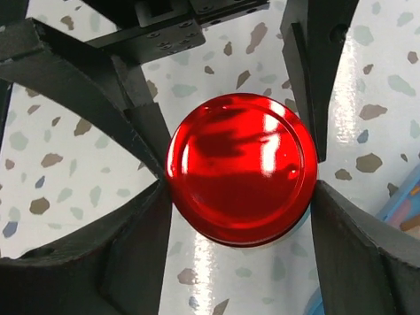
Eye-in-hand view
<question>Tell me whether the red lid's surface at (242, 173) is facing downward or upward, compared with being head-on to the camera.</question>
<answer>up</answer>
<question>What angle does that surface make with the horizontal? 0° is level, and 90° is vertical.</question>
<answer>4 degrees</answer>
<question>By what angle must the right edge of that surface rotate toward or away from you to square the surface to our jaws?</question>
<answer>turn it away from me by 6 degrees</answer>
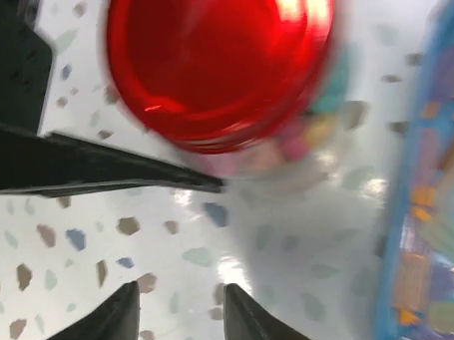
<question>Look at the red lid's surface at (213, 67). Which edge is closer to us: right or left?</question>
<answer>right</answer>
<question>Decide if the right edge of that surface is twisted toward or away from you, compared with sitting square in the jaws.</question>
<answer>toward</answer>
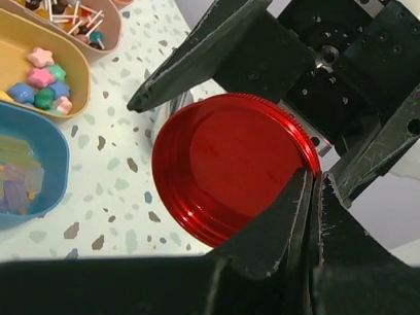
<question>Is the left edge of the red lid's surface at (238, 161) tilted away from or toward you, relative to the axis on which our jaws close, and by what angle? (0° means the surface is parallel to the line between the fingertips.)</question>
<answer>away by 15 degrees</answer>
